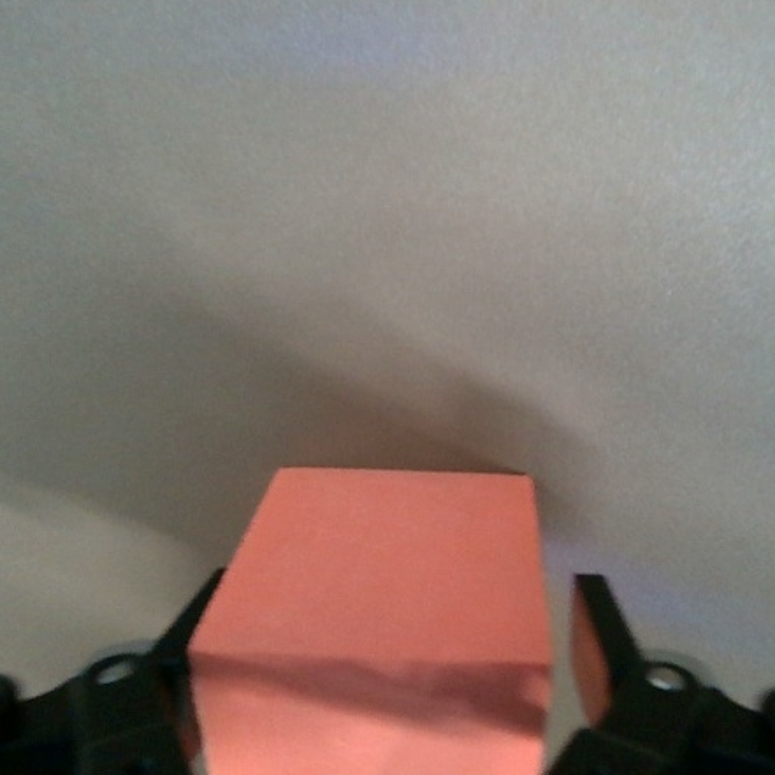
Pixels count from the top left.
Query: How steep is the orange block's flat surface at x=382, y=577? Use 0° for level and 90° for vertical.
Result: 89°
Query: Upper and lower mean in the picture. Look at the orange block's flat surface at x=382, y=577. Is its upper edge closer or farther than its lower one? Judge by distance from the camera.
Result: farther
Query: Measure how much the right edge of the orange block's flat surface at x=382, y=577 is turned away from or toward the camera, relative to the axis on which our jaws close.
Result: away from the camera by 2°
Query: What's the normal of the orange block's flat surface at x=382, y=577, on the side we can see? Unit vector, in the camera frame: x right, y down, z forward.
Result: [-0.02, -0.91, -0.41]
